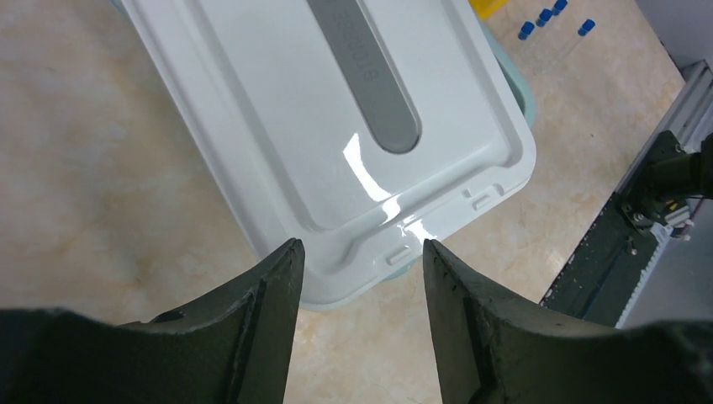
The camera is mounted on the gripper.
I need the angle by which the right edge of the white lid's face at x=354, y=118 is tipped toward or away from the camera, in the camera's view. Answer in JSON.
{"direction": "away", "degrees": 23}

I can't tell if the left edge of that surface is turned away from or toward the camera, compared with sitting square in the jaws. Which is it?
Toward

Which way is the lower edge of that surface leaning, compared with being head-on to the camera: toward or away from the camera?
Toward

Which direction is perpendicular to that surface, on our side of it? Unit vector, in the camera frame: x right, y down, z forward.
x=0.38, y=-0.10, z=-0.92

